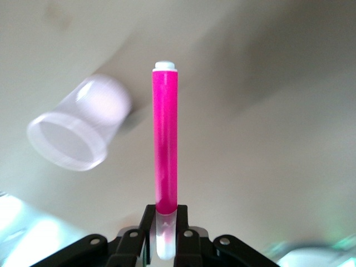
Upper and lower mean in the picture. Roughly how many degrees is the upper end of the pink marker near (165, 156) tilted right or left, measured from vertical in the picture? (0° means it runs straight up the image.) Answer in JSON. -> {"direction": "none", "degrees": 0}
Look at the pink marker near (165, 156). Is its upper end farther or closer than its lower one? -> closer
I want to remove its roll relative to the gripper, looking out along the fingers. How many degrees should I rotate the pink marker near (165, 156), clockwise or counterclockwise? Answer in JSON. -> {"turn": "counterclockwise", "degrees": 2}
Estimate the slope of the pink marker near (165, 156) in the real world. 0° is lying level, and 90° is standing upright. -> 26°
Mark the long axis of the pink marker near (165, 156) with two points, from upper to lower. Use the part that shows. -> (165, 61) and (165, 259)
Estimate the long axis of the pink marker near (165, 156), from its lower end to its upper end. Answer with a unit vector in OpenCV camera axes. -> [0.02, -0.95, -0.30]
